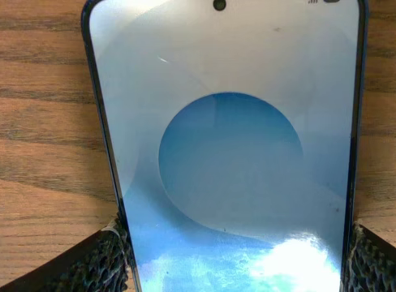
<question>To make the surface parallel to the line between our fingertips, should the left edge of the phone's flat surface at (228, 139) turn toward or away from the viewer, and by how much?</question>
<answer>turn it toward the viewer by 1 deg</answer>
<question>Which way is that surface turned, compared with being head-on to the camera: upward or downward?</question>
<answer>downward</answer>
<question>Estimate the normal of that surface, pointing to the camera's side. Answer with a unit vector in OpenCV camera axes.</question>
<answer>[-0.17, 0.29, -0.94]</answer>
